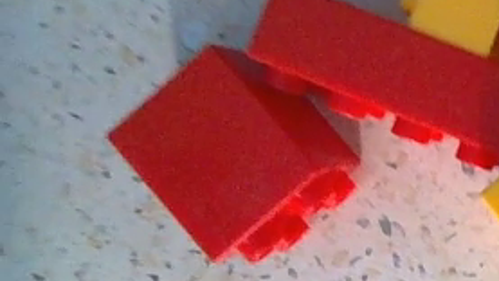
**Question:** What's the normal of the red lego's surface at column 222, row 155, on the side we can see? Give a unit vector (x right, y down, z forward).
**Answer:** x=-0.42, y=0.01, z=-0.91

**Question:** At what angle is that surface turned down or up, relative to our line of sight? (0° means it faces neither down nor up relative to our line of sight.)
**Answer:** 2° down.

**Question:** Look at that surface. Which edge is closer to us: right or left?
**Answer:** Right.

